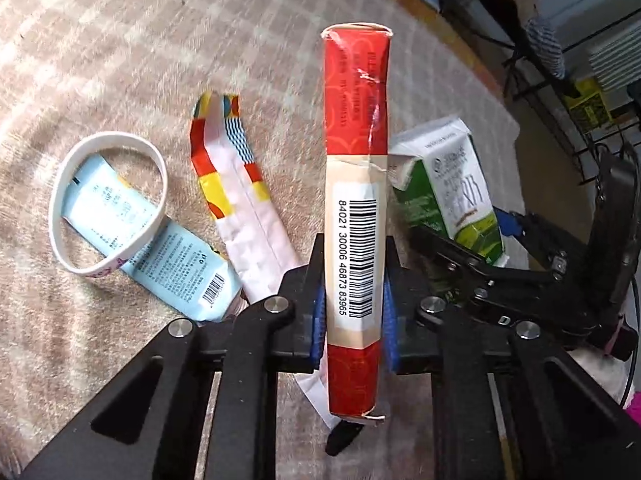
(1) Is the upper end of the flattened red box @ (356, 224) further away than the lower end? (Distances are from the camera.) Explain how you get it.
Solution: Ends: upper (357, 23); lower (353, 423)
Axis, lower to upper (right, down, forward): (-0.01, -0.95, -0.31)
Result: no
